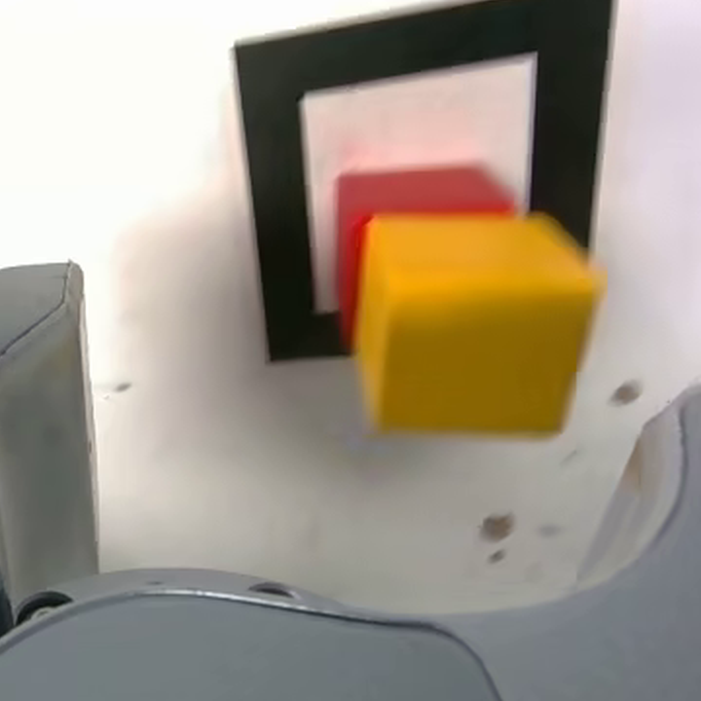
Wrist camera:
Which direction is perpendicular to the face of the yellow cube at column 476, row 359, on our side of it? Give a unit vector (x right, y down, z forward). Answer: x=0.08, y=0.48, z=-0.87
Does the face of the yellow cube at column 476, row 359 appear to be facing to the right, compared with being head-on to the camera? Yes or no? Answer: Yes.
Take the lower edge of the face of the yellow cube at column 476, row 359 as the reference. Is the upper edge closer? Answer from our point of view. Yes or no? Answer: Yes.
